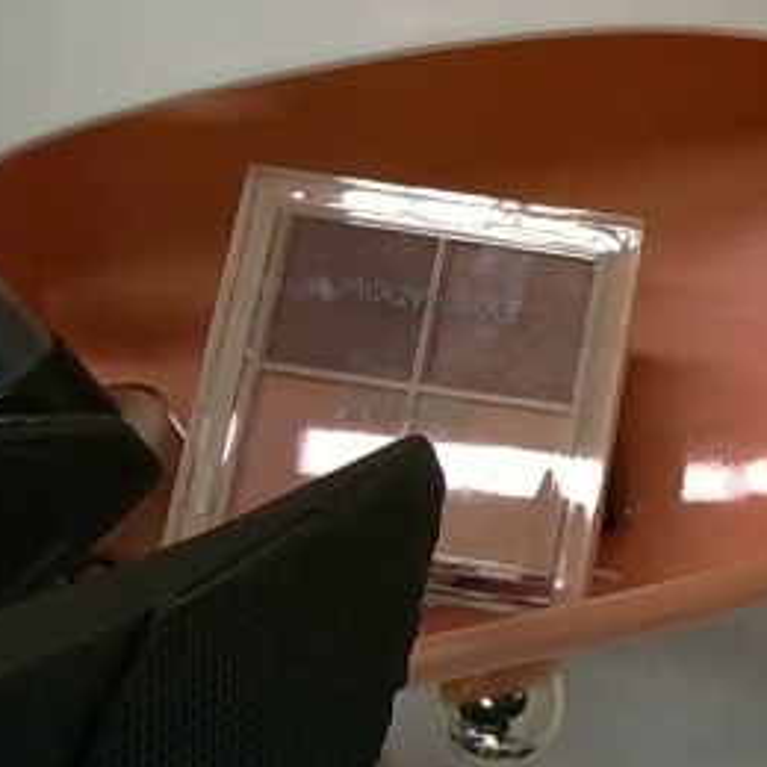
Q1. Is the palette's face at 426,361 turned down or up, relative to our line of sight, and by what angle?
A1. up by 10°

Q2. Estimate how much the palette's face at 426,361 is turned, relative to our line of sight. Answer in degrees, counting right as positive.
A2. -19

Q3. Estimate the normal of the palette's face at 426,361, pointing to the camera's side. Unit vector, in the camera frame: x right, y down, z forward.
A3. [-0.35, -0.15, -0.93]

